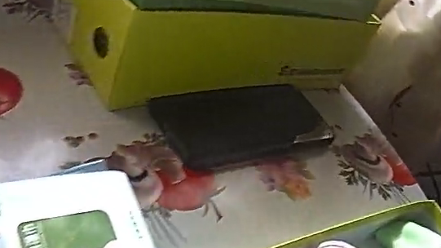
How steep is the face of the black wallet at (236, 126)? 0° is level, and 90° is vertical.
1 degree.
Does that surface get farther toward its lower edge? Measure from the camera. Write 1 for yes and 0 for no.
0
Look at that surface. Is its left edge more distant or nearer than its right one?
Nearer.
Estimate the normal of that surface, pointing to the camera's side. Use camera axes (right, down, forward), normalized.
x=0.34, y=-0.70, z=-0.63
